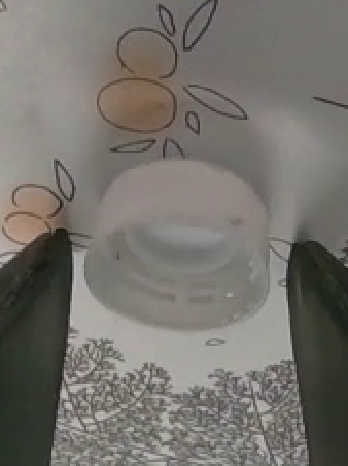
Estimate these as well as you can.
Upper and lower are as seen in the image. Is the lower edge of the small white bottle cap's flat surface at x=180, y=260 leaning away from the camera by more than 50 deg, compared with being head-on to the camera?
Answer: Nope.
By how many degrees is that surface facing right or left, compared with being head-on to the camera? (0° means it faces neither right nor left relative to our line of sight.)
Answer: Left by 7 deg.
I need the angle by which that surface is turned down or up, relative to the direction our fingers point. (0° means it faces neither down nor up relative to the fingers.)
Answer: Up by 27 deg.
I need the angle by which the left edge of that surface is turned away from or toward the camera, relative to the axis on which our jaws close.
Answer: Away by 5 deg.
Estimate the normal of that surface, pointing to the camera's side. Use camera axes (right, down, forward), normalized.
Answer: (-0.11, 0.48, -0.87)
